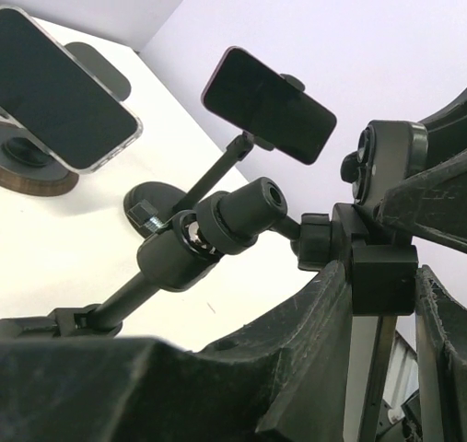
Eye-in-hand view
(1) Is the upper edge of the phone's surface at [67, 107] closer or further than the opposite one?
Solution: further
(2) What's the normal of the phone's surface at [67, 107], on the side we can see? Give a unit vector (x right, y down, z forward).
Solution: (-0.02, -0.09, -1.00)
